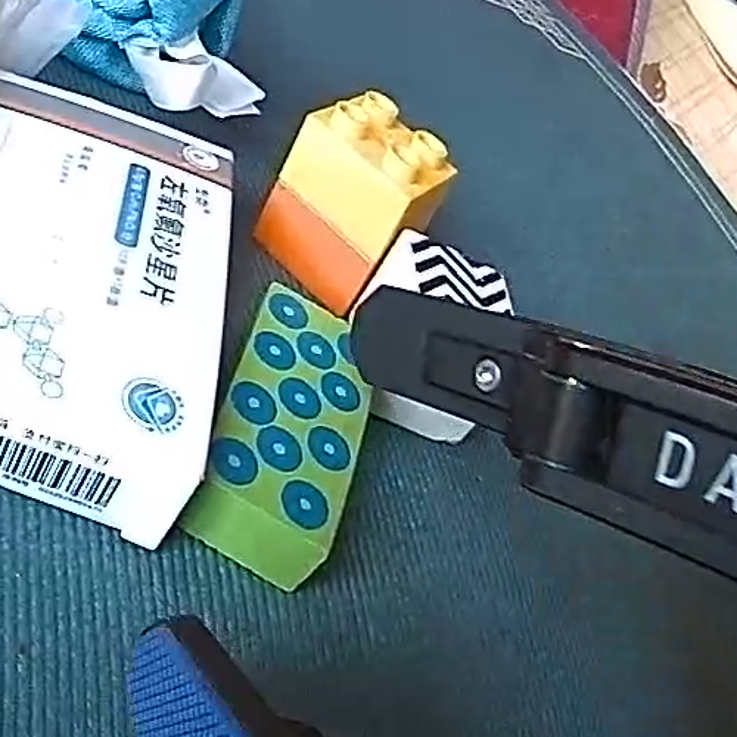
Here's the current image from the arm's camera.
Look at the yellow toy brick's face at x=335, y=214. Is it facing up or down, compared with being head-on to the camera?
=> Down.
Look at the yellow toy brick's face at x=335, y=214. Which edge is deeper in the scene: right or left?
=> The left edge.
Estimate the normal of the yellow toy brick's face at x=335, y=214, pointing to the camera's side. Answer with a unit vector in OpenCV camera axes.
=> (-0.44, 0.36, -0.82)
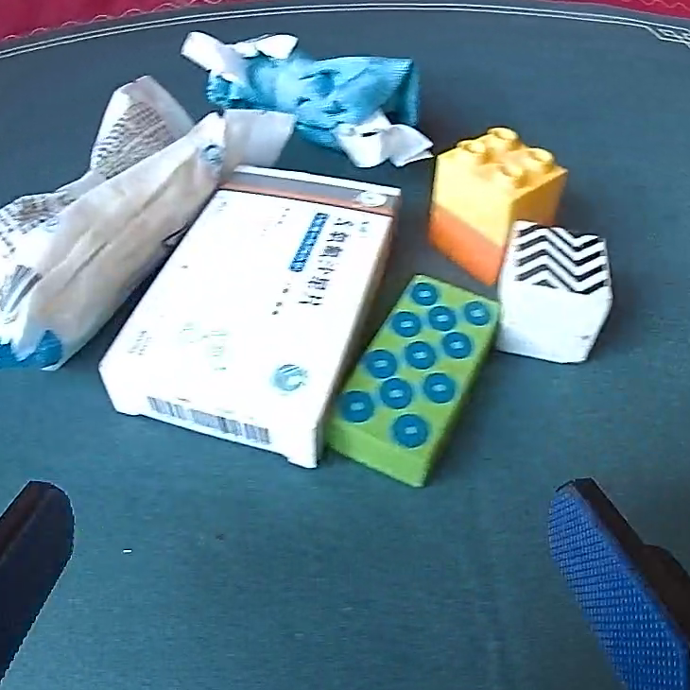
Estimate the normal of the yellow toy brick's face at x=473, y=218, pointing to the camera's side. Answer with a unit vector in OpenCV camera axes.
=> (-0.76, 0.49, -0.43)
